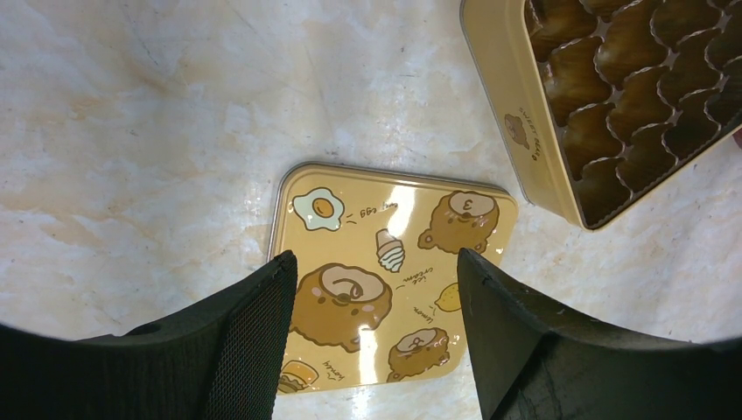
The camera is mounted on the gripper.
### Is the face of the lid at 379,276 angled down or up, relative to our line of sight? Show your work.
Normal (right, down, forward): [0.30, 0.38, -0.87]
Result: down

